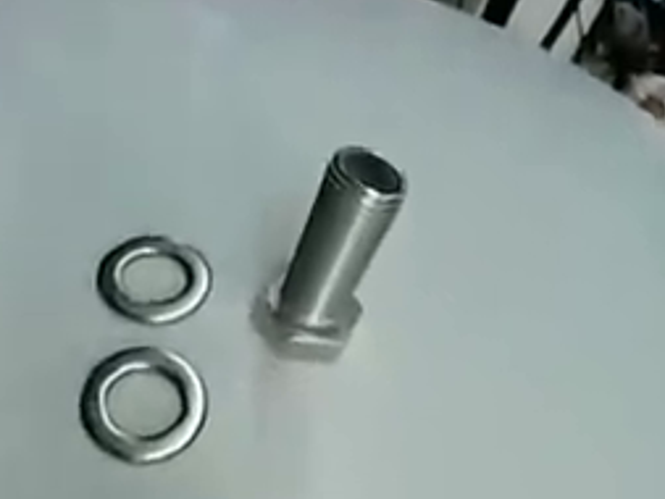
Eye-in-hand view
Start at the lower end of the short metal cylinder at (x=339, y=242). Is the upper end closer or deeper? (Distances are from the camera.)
Closer.
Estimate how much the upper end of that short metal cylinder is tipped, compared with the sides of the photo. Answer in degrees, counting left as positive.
-23
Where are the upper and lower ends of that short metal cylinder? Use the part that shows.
(x=375, y=153) and (x=300, y=331)
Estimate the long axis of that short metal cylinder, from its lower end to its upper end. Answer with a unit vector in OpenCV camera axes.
(0.29, -0.69, -0.67)
